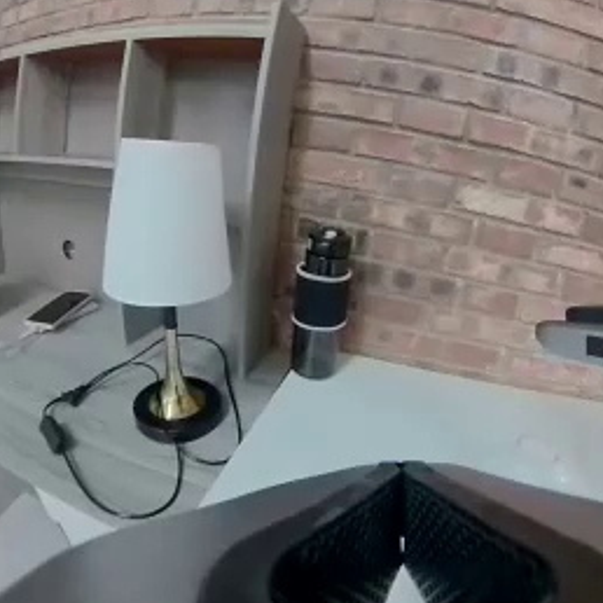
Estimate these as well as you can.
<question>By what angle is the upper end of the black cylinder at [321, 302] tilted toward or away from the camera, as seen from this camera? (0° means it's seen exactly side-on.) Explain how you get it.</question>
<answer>Ends: upper [332, 227]; lower [312, 377]
Axis, lower to upper (right, down, forward): x=0.10, y=-0.93, z=-0.35
Result: 21° toward the camera</answer>
